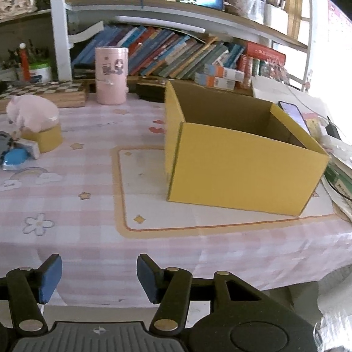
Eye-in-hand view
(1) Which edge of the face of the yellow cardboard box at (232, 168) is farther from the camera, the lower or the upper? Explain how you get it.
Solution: Normal (right, down, forward): (0.07, 0.60, -0.80)
Result: Lower
